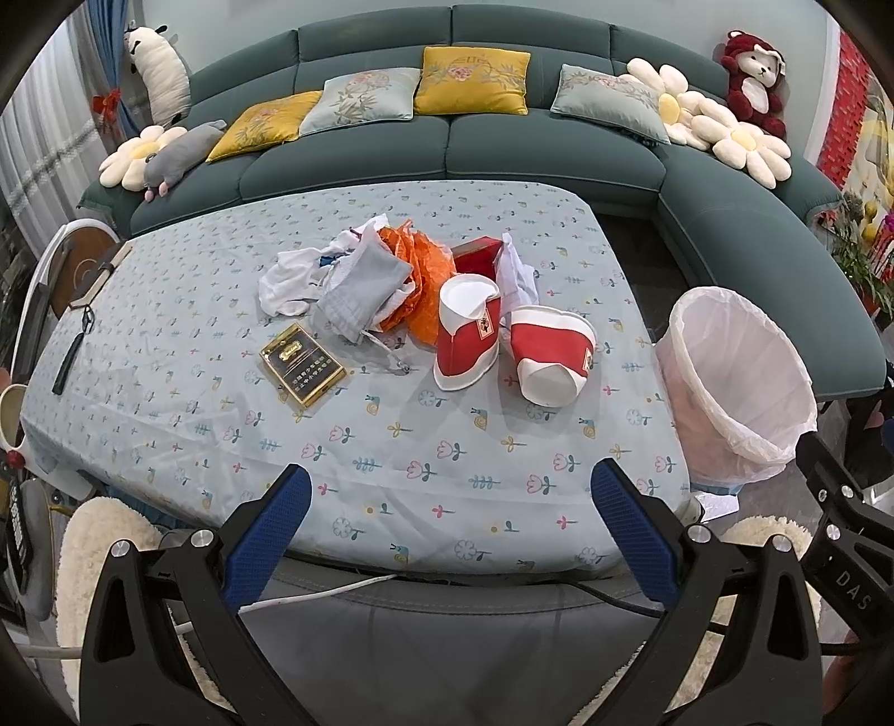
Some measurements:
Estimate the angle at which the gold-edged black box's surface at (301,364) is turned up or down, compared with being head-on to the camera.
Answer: up by 35°
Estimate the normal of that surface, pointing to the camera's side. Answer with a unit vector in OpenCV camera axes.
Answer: x=-0.01, y=-0.55, z=-0.84
